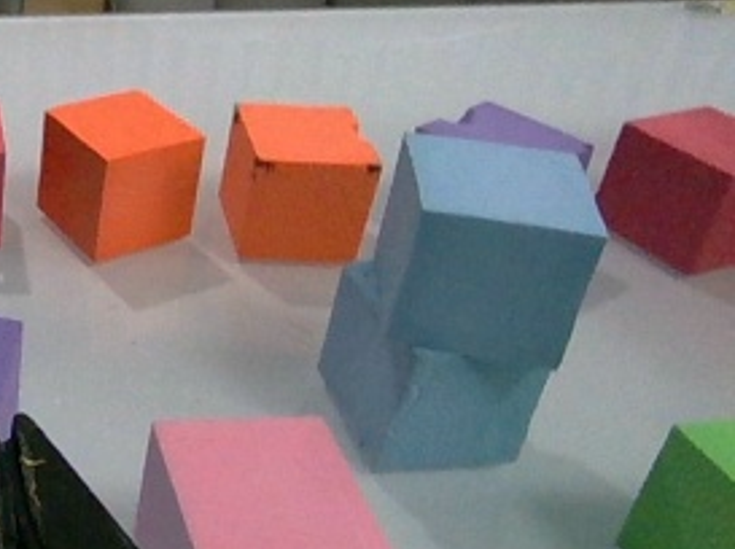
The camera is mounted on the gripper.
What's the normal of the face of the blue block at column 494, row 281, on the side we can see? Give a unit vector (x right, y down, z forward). x=0.04, y=0.57, z=-0.82
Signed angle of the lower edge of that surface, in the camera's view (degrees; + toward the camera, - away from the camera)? -35
